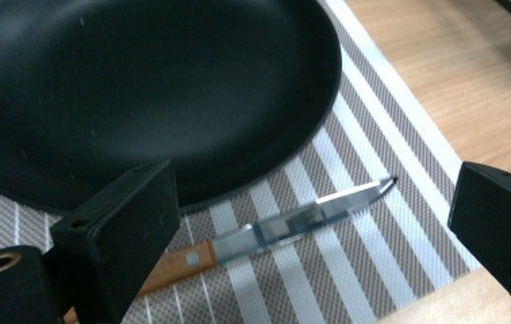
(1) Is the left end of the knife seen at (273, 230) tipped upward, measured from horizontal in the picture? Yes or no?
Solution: No.
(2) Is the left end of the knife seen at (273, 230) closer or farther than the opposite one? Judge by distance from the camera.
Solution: Closer.
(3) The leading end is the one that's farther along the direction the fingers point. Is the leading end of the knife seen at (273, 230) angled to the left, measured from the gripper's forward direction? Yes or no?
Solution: No.
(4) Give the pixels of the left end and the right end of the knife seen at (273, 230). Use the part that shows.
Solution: (135, 281) and (397, 183)
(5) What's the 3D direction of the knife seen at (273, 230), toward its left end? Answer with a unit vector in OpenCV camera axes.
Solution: (-0.94, 0.27, -0.22)
